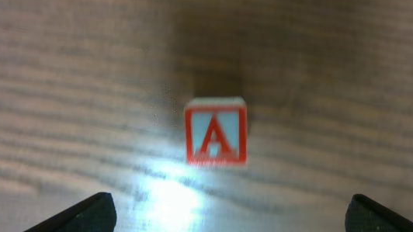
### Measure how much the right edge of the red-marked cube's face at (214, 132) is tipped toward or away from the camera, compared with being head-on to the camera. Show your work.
Normal (right, down, forward): [-0.09, 0.16, -0.98]
Result: 4 degrees toward.

